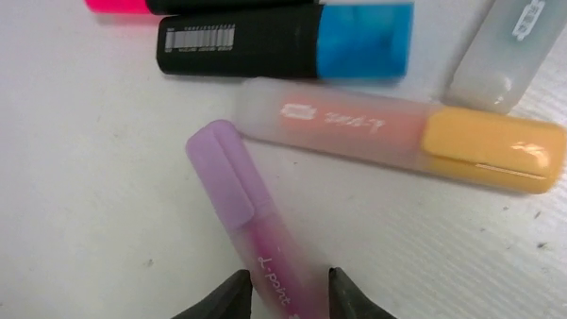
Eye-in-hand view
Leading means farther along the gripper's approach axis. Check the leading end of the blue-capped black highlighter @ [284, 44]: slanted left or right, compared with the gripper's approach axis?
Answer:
Left.
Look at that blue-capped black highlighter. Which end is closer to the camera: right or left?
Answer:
The right end.
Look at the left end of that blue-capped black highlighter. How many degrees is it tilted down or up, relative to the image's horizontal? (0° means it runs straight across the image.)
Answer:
1° down.
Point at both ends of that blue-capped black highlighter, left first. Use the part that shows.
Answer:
[154, 47] and [411, 42]
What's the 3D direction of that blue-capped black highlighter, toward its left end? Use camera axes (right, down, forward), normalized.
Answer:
(-0.93, -0.07, 0.37)
